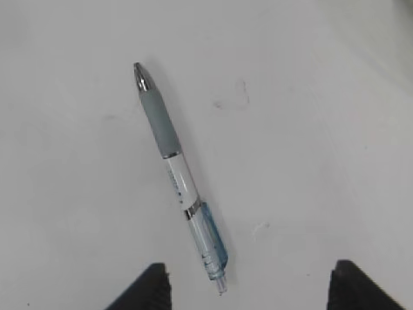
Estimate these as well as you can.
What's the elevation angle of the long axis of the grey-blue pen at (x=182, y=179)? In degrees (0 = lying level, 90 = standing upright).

1°

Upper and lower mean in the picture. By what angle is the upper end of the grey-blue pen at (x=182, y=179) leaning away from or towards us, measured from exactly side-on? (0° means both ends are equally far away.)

Towards us by 9°

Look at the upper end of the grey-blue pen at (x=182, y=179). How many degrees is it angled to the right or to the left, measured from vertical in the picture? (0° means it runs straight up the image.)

To the left by 22°

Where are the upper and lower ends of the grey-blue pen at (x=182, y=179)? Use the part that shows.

(x=135, y=63) and (x=227, y=291)

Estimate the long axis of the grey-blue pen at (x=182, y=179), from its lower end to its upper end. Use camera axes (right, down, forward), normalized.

(-0.35, -0.93, -0.12)

